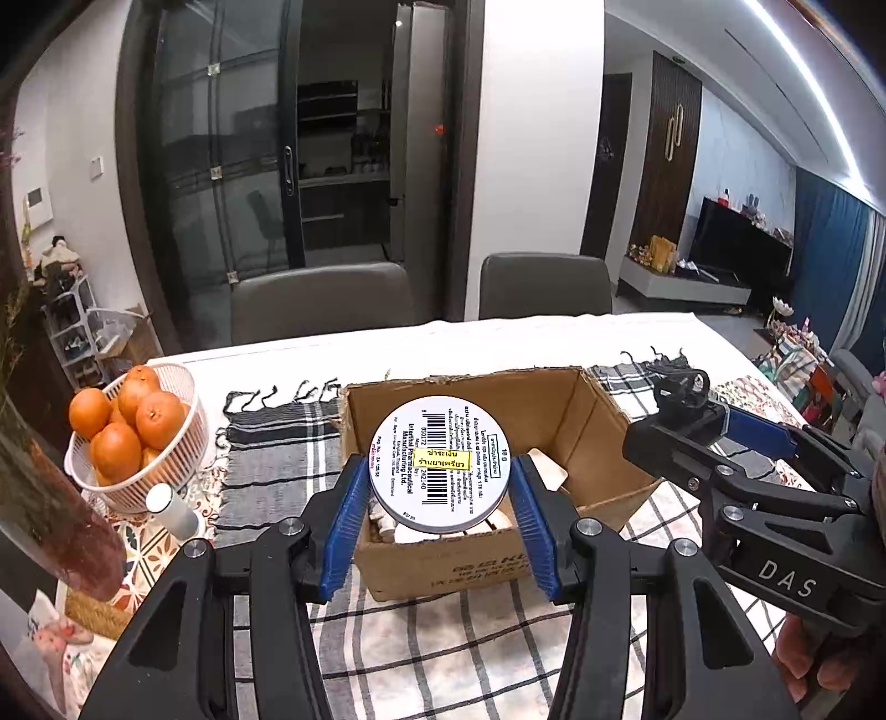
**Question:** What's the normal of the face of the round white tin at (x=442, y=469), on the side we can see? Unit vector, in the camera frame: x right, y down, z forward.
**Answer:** (0.01, -0.59, -0.81)

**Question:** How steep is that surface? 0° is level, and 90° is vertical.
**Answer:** 18°.

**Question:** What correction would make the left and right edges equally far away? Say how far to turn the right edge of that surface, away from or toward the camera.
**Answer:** 0°.

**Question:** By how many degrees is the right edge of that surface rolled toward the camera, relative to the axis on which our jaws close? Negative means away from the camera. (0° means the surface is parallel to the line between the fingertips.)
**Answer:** 1

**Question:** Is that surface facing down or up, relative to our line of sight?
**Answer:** Up.

